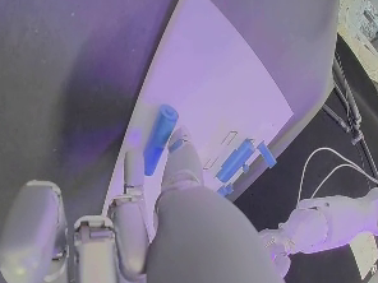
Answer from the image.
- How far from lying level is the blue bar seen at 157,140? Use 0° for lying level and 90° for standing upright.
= 3°
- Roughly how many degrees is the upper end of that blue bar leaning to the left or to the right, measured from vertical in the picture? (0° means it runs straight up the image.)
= Right by 20°
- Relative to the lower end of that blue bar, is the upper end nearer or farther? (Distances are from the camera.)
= Nearer
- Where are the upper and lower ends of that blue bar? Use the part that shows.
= 170,106 and 145,174
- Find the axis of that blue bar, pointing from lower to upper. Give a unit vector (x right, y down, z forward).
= x=0.45, y=-0.72, z=-0.53
